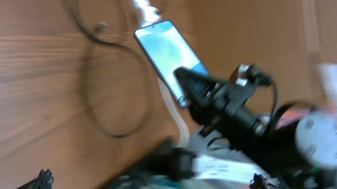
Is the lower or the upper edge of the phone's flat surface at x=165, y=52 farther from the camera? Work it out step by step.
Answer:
Normal (right, down, forward): (0.22, -0.44, -0.87)
Result: upper
